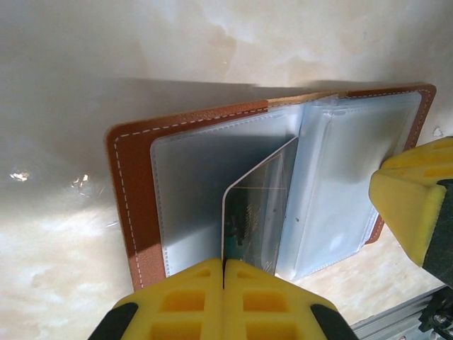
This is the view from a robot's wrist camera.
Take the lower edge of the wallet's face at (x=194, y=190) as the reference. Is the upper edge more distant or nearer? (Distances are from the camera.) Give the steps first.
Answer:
Normal (right, down, forward): [0.38, 0.43, -0.82]
Result: Nearer
